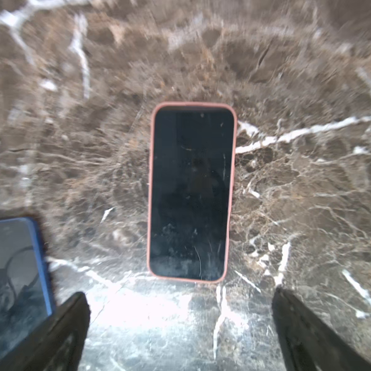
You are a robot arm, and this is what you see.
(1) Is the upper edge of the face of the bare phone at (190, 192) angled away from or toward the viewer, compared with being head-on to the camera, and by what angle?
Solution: Toward by 7°
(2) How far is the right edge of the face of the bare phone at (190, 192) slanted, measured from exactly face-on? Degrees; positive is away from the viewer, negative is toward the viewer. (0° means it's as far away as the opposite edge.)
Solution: -3
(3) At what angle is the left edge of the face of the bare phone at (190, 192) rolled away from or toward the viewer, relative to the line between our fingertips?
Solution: Away by 6°
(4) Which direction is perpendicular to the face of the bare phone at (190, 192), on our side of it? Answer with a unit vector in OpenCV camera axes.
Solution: (-0.07, 0.10, -0.99)
